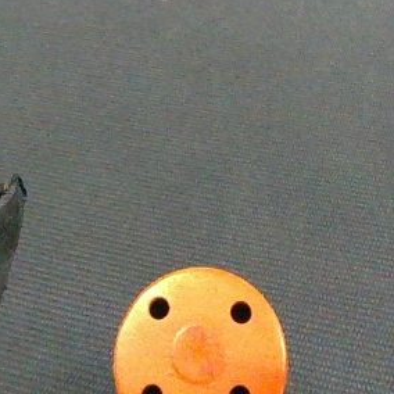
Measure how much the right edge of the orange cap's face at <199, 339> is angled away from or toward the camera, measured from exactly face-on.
0 degrees.
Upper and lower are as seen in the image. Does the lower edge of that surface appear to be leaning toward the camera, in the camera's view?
Yes.
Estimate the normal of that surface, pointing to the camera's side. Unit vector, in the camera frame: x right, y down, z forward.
(-0.01, -0.40, -0.92)
